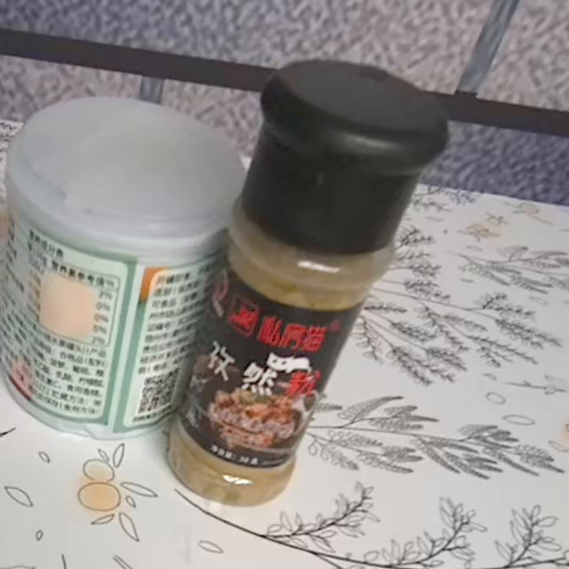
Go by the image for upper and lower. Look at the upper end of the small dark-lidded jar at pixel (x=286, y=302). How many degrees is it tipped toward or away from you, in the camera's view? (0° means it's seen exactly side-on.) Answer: toward me by 33 deg
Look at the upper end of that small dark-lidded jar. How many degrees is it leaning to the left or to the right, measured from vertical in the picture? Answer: to the right by 19 deg
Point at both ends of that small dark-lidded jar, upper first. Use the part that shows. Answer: (x=369, y=66) and (x=216, y=502)
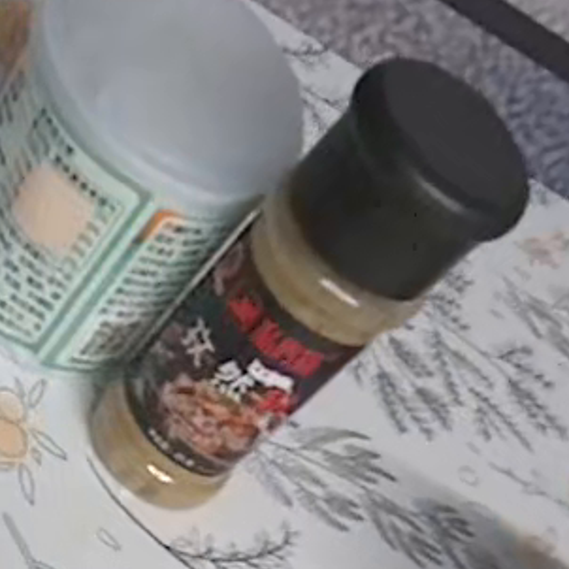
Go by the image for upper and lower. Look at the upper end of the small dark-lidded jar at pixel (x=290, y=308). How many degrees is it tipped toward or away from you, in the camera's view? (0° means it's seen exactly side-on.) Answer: toward me by 34 deg
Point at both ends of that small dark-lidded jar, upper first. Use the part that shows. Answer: (x=487, y=103) and (x=119, y=485)
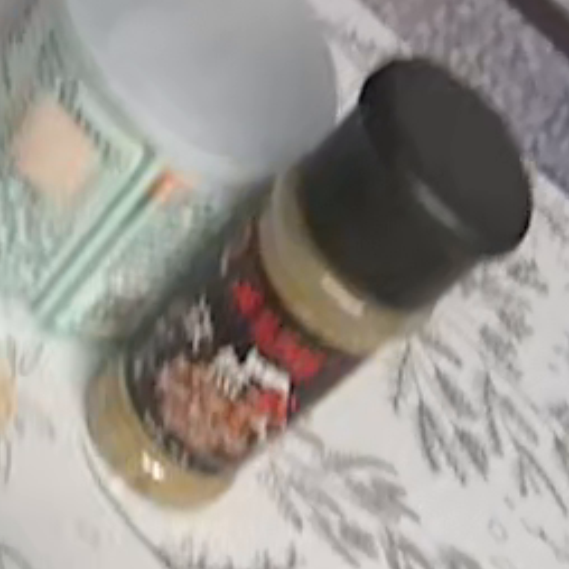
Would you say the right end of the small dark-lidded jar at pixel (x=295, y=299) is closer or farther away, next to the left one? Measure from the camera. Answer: closer
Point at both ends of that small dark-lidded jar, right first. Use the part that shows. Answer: (x=491, y=109) and (x=112, y=477)
